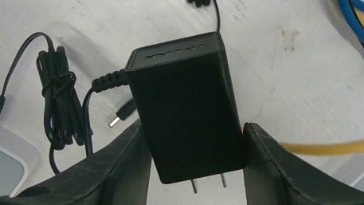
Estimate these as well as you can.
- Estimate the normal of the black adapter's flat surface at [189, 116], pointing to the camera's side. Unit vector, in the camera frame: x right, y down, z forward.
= (-0.07, 0.38, -0.92)
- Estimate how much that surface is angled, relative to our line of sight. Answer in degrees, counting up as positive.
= -25
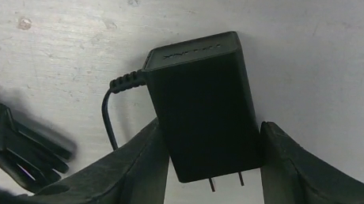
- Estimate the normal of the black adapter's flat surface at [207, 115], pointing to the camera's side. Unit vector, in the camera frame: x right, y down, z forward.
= (-0.06, 0.48, -0.87)
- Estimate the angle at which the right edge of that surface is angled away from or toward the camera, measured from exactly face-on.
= 0°
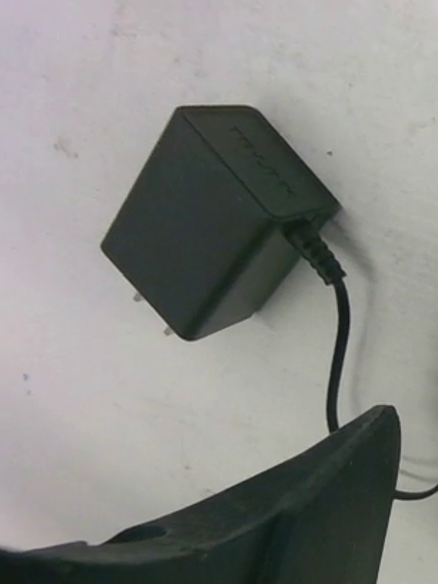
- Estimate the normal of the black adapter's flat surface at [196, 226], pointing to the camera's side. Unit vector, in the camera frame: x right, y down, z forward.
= (-0.68, 0.28, -0.68)
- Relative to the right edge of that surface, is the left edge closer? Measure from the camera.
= no
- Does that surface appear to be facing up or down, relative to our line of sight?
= down
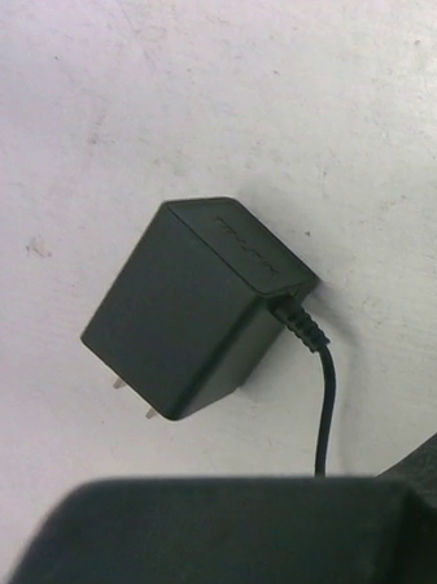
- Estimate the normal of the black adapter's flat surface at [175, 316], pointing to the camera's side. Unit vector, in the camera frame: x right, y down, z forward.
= (-0.63, 0.21, -0.75)
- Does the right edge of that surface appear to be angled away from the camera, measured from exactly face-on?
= no
